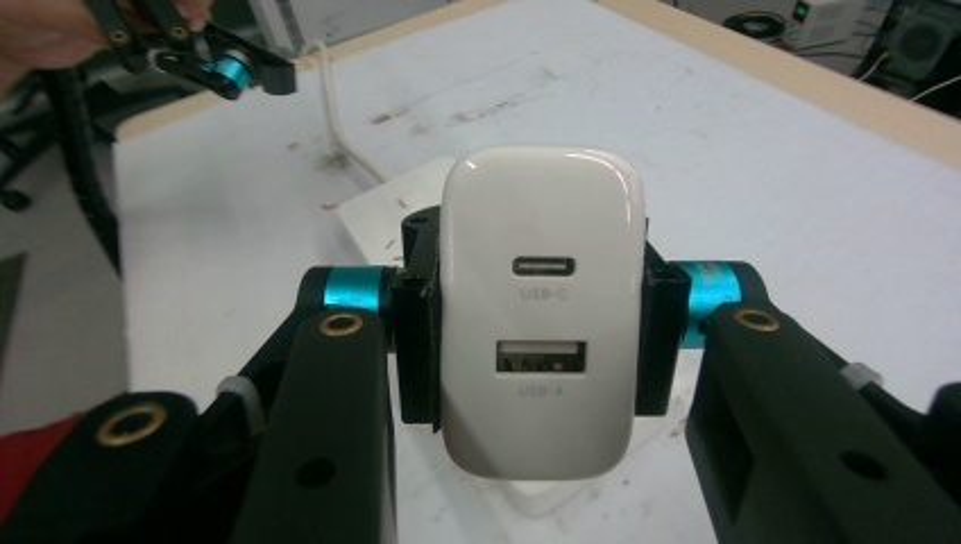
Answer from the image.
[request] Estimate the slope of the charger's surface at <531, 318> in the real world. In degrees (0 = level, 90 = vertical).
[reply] 48°
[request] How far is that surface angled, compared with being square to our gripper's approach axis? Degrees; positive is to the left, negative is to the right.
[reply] 3
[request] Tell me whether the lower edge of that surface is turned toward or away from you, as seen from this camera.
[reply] away
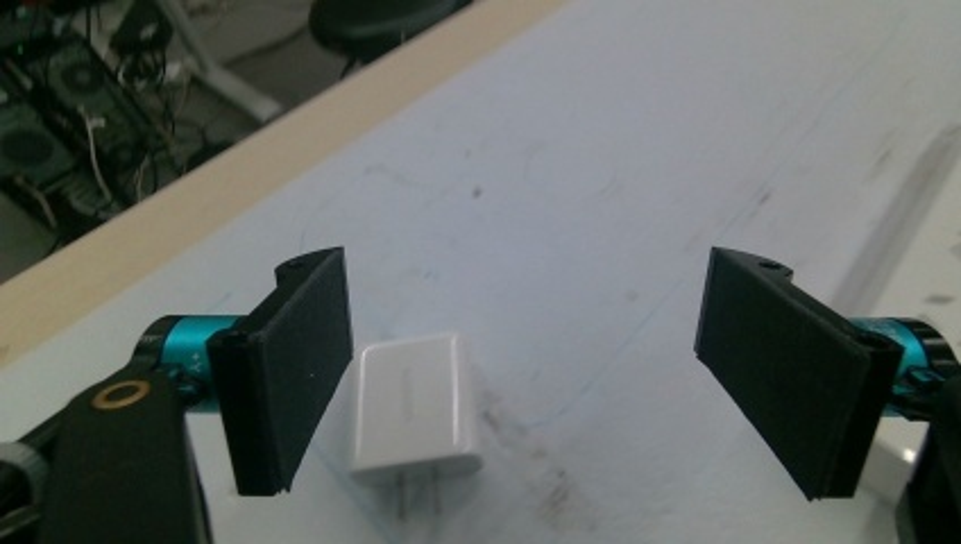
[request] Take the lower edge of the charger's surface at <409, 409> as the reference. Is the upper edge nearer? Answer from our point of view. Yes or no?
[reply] no
